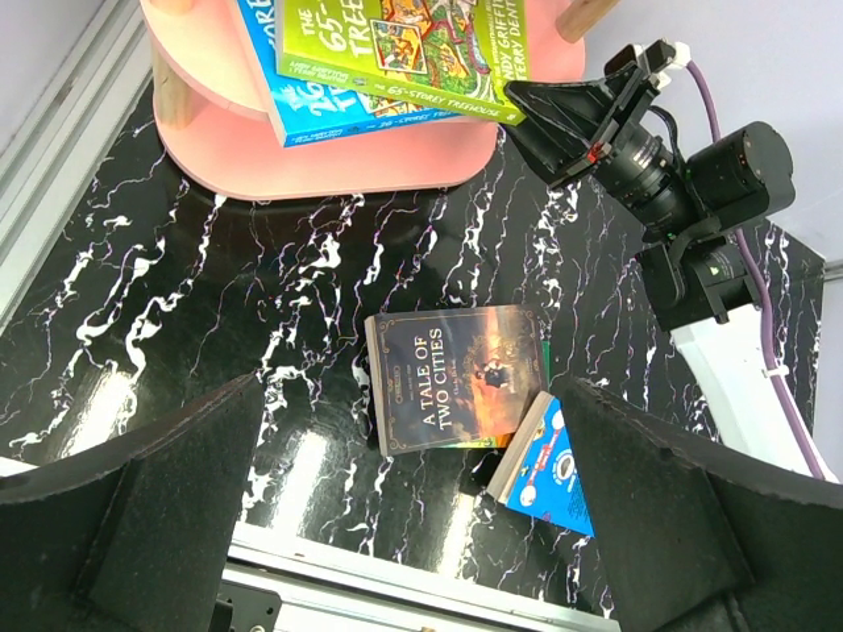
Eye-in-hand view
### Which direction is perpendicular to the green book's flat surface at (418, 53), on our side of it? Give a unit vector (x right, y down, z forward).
(0.41, -0.16, -0.90)

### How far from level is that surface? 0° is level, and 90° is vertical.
1°.

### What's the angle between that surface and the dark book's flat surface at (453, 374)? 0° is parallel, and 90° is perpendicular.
2°.

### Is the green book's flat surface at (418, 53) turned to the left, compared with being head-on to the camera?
No.

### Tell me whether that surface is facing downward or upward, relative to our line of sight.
Up.

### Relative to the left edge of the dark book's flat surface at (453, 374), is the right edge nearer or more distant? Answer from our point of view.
More distant.

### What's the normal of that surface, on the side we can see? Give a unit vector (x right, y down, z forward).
(0.42, -0.12, -0.90)

